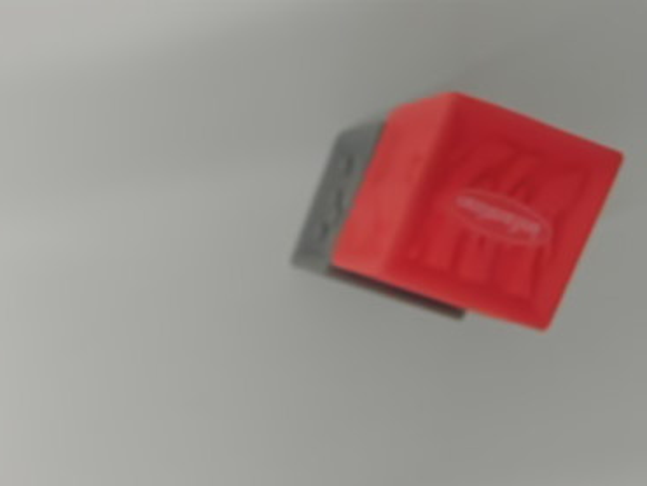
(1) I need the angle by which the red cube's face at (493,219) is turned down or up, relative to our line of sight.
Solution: 0 degrees
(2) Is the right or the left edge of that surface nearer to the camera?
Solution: Left
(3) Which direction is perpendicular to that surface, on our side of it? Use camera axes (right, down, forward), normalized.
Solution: x=0.26, y=0.01, z=-0.97
